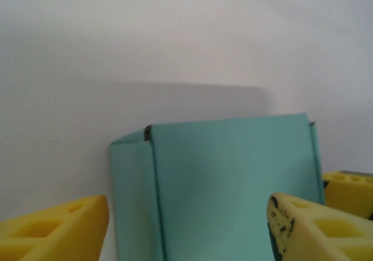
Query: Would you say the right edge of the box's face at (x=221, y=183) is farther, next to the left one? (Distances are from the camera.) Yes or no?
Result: yes
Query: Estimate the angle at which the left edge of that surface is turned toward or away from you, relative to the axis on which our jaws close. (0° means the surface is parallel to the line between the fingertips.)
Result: 37° toward me
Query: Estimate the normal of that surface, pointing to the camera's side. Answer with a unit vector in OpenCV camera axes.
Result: (0.59, -0.09, -0.80)
